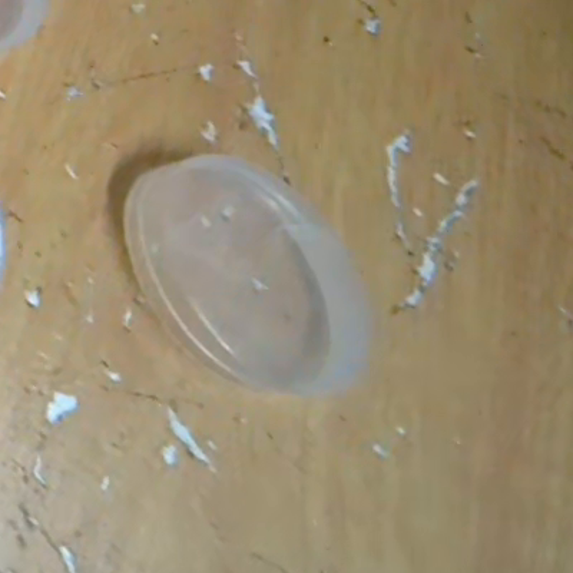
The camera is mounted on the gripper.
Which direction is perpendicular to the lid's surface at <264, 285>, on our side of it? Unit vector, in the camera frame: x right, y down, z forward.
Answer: [0.72, -0.18, -0.67]
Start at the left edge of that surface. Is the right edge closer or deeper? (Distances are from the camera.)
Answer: deeper
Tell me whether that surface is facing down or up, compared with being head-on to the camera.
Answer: up
